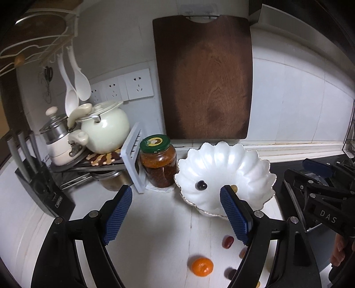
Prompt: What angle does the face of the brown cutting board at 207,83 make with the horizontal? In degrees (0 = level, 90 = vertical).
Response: 89°.

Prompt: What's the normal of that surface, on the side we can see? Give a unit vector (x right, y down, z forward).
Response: [-0.11, 0.53, -0.84]

